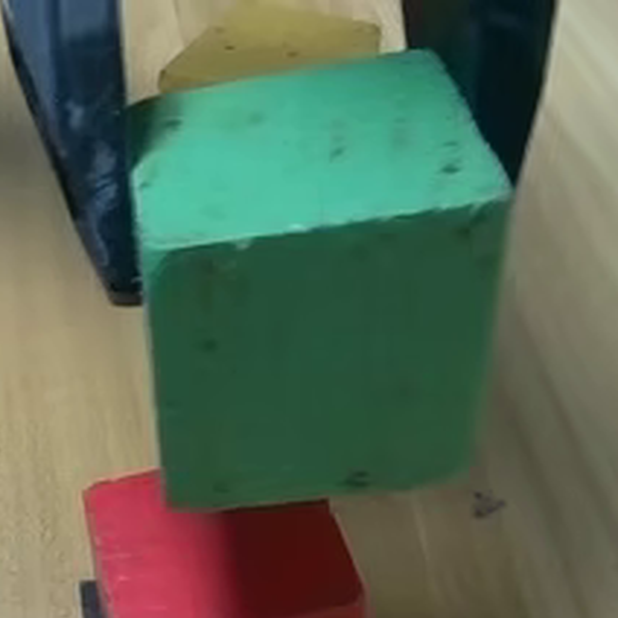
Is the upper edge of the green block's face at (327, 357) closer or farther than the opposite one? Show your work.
Normal (right, down, forward): [0.13, 0.51, -0.85]
Result: Closer
